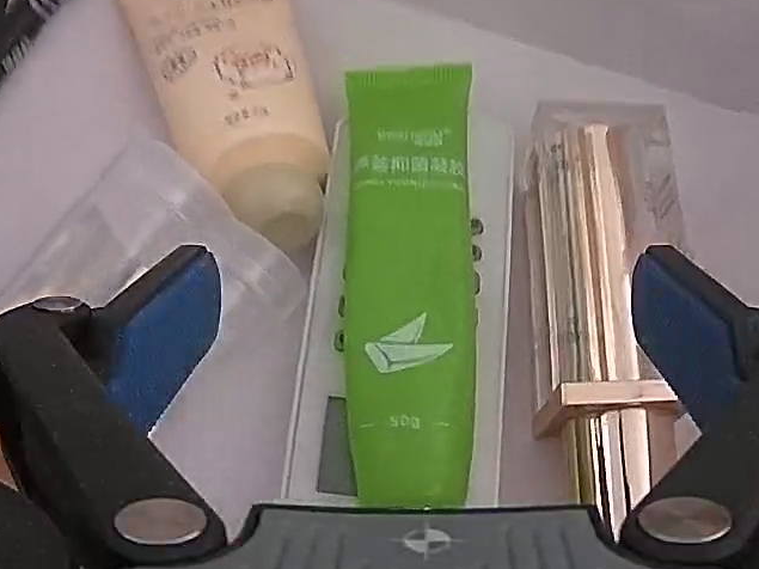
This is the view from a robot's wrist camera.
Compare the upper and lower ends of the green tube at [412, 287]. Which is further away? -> upper
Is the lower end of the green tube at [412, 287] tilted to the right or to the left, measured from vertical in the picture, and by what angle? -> left by 1°
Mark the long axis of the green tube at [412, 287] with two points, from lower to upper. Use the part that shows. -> [410, 507] and [414, 64]
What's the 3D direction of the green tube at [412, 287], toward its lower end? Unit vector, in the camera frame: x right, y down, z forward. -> [-0.03, 0.90, -0.44]
